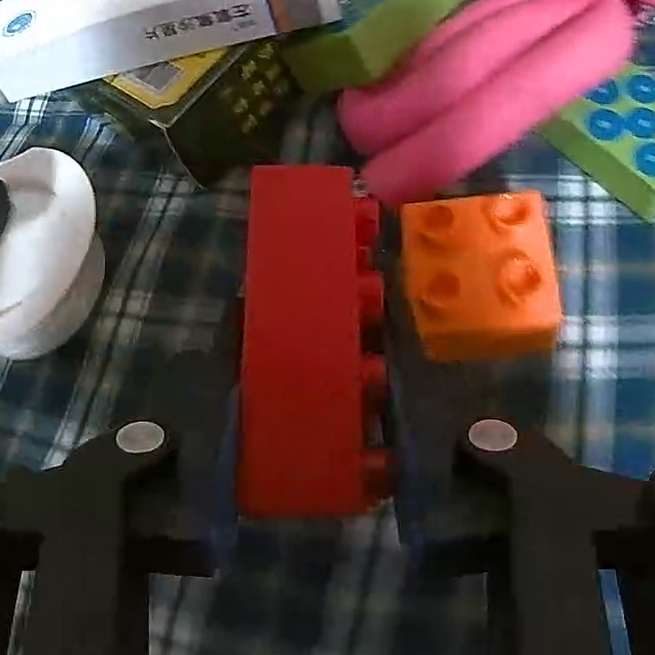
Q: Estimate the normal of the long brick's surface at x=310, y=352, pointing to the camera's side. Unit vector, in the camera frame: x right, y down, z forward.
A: (-0.01, -0.34, -0.94)
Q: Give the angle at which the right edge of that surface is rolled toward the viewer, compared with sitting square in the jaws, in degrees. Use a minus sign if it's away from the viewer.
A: 1
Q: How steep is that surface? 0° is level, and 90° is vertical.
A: 12 degrees
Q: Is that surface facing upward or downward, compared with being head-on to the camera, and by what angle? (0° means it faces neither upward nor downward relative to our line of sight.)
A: 18 degrees up
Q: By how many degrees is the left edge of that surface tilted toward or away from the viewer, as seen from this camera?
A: 2 degrees away
